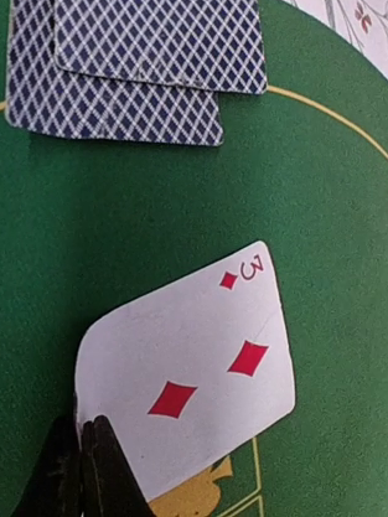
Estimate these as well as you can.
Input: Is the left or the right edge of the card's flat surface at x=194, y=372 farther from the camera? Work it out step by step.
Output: Normal (right, down, forward): (0.57, 0.09, -0.82)
Result: the right edge
